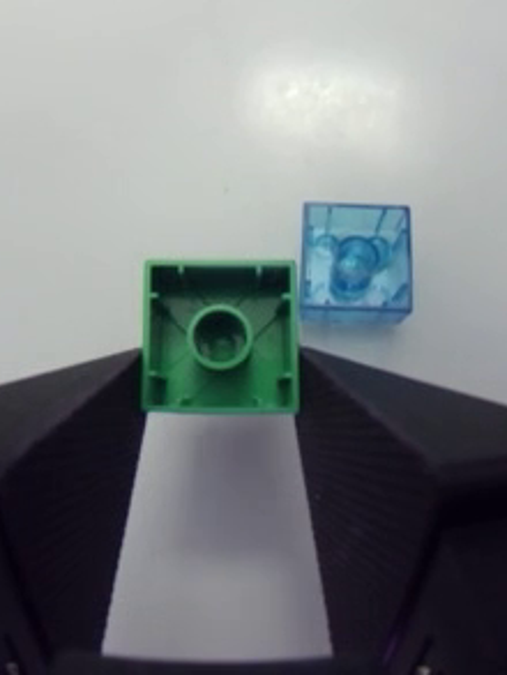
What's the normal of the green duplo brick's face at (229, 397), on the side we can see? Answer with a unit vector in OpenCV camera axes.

(0.05, -0.19, -0.98)

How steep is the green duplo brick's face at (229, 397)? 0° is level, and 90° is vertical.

8°

